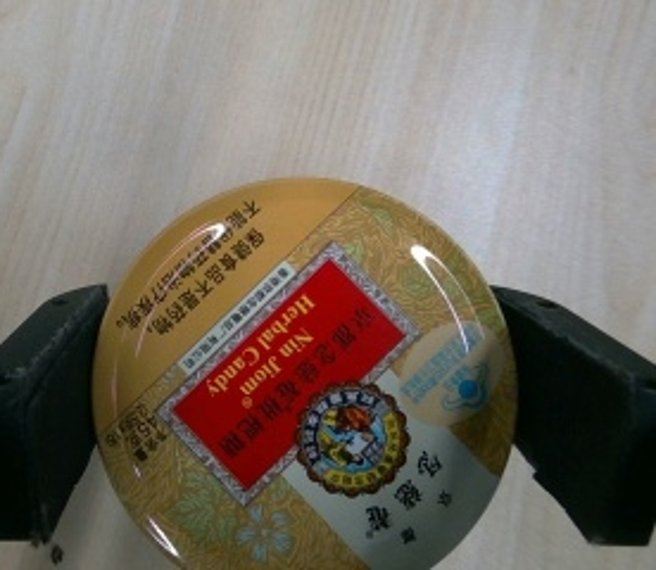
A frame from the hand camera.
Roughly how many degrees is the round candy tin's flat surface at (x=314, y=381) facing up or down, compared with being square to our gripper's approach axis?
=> up by 23°
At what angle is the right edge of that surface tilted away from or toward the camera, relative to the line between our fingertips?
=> toward by 1°
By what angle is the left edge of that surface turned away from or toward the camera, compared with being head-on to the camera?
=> toward by 6°
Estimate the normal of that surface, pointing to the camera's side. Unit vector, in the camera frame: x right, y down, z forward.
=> (0.13, -0.10, -0.99)
